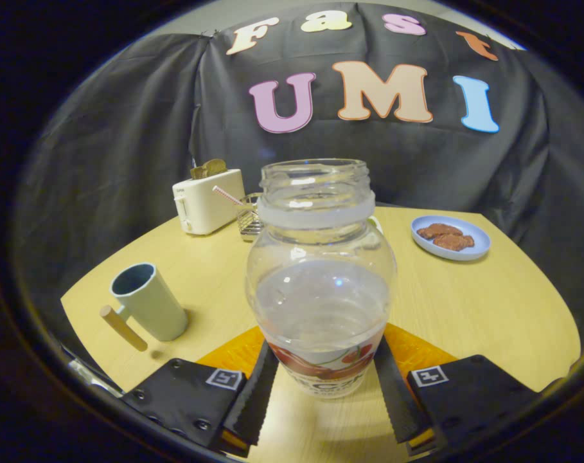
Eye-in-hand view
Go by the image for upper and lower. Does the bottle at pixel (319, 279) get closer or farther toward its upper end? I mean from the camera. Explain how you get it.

Ends: upper (308, 159); lower (334, 397)
Axis, lower to upper (right, down, forward): (-0.10, -0.99, -0.09)
Result: closer

